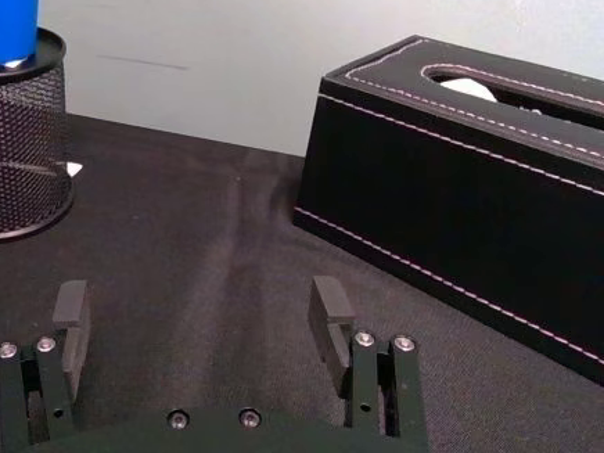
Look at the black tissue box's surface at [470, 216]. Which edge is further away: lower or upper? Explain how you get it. Normal (right, down, forward): (-0.51, 0.44, -0.74)
Result: Lower
